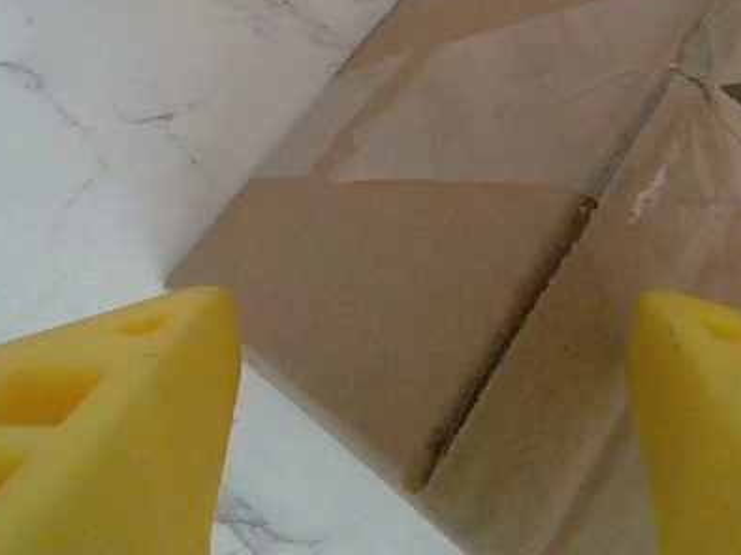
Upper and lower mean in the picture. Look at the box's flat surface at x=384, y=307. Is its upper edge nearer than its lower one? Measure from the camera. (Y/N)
N

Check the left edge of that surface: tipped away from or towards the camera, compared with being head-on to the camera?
Away from the camera.

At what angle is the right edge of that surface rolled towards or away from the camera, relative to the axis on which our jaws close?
43 deg towards the camera.

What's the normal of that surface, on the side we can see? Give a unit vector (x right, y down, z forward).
(-0.71, -0.57, -0.41)

